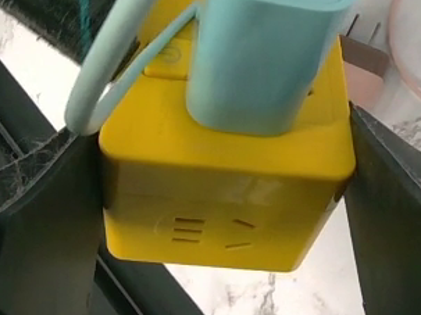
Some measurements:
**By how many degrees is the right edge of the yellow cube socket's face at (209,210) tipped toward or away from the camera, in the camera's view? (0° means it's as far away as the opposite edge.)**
toward by 4°

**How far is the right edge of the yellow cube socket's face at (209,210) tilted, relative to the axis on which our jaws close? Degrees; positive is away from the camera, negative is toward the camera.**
-1

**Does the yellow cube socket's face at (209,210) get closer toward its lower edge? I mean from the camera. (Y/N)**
N

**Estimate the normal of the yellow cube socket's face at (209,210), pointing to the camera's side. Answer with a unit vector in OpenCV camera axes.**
(-0.04, 0.83, -0.56)

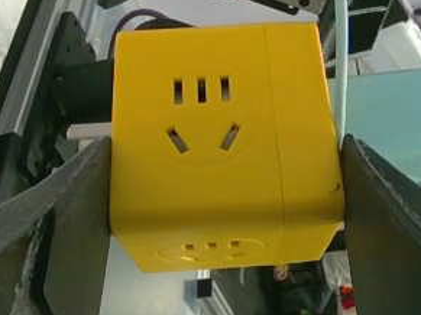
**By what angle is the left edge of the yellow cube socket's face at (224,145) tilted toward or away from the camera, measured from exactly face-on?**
away by 1°

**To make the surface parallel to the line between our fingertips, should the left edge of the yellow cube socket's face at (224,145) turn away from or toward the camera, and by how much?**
0°

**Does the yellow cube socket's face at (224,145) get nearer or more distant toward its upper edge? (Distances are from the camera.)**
more distant

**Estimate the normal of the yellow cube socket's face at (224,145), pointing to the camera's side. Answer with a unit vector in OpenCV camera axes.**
(-0.04, -0.36, -0.93)

